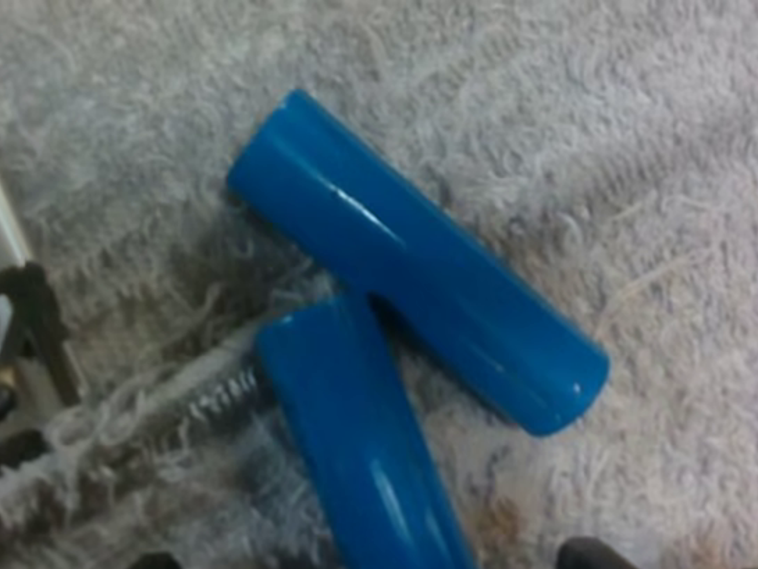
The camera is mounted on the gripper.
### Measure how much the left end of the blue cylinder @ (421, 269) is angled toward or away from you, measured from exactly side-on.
toward me by 9°

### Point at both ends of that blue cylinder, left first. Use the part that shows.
(260, 127) and (583, 412)

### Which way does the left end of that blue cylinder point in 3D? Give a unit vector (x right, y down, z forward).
[-0.75, -0.65, -0.12]

